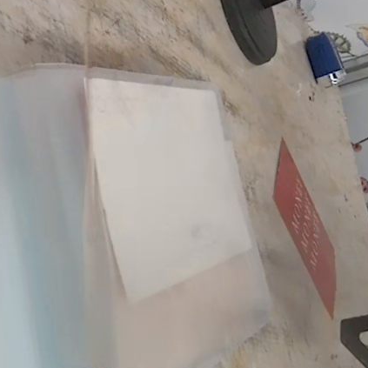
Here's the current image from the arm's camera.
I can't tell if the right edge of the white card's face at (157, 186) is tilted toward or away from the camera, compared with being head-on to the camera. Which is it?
Away.
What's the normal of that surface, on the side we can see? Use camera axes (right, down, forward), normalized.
[0.86, -0.19, -0.48]
